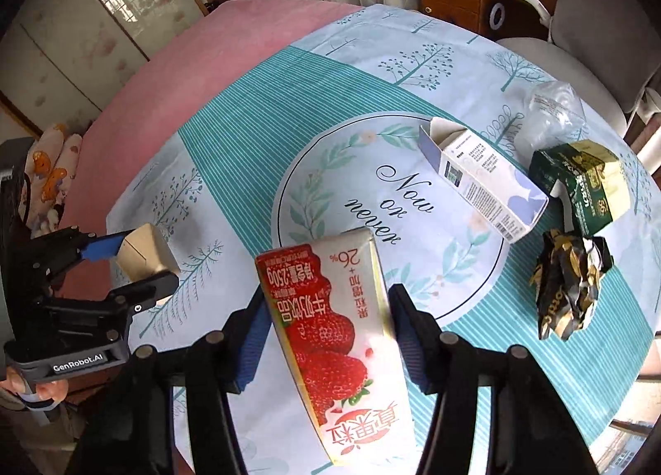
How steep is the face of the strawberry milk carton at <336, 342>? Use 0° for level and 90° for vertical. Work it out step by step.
Normal (right, down, forward): x=-0.02, y=-0.01, z=-1.00
Up: x=-0.24, y=-0.31, z=-0.92
Result: 22°
